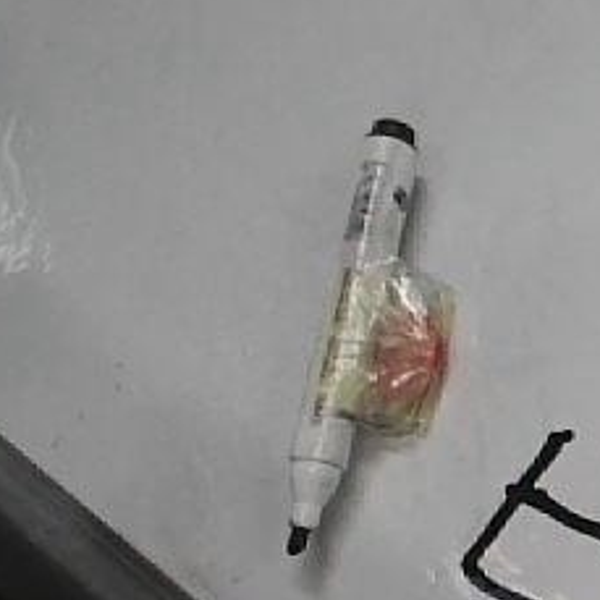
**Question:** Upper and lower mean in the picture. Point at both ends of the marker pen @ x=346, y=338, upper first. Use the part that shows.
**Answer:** x=397, y=121 and x=294, y=555

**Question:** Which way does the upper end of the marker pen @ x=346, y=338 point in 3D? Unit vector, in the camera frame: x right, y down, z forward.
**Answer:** [0.23, -0.94, 0.27]

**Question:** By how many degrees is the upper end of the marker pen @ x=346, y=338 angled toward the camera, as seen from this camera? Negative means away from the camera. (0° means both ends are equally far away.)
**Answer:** -15

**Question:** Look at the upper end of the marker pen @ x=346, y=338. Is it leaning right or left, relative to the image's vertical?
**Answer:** right

